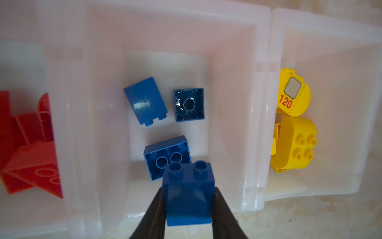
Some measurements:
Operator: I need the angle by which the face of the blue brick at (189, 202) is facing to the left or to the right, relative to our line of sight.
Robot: to the right by 4°
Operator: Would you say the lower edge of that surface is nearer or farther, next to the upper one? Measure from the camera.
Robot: farther
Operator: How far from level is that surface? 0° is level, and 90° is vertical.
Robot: 10°
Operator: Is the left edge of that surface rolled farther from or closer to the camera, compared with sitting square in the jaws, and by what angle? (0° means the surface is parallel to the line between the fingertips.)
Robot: closer to the camera by 2°
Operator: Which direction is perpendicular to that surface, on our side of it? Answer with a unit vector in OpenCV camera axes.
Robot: [0.06, 0.28, -0.96]
